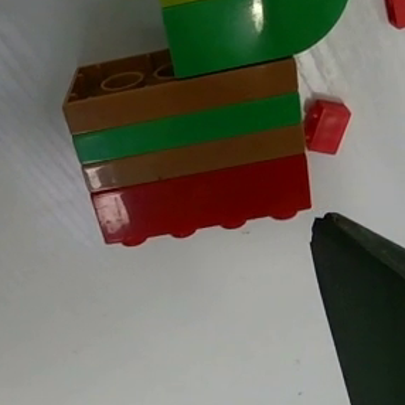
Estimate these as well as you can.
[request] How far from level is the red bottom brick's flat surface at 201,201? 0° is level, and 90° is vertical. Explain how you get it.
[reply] Normal (right, down, forward): x=0.07, y=0.54, z=-0.84
Up: x=0.07, y=0.54, z=-0.84
Result: 1°.
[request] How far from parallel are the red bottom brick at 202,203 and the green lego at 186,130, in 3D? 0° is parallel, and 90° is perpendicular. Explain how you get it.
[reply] Ends: left 96,222; right 311,183
Axis, right to left (right, down, forward): x=-0.98, y=0.18, z=0.03
Other ends: right 300,106; left 75,153
Other axis, left to right: x=0.98, y=-0.19, z=-0.04
Result: 1°.
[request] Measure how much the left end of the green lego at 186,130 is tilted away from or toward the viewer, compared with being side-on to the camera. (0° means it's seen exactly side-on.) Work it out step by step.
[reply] Ends: left 75,153; right 300,106
Axis, right to left (right, down, forward): x=-0.98, y=0.19, z=0.04
Result: 2° away.
